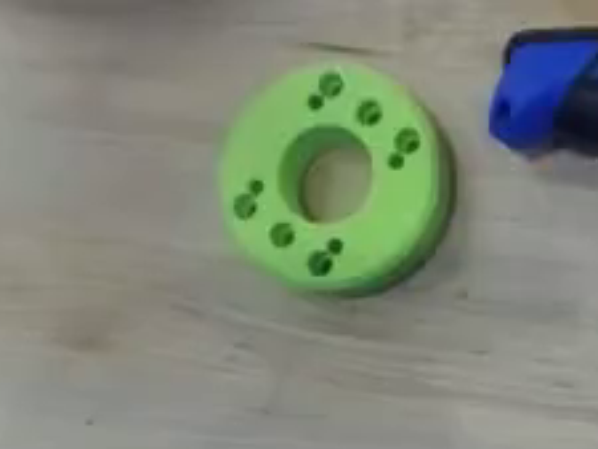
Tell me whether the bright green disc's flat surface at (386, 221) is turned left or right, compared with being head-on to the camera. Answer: Left
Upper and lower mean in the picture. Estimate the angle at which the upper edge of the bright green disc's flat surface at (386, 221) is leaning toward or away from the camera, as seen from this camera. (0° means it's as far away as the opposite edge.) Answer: 15 degrees away
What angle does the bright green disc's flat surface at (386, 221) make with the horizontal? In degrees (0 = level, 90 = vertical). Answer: 0 degrees
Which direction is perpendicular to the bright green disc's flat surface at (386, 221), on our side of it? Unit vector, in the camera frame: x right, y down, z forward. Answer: x=-0.41, y=-0.24, z=-0.88
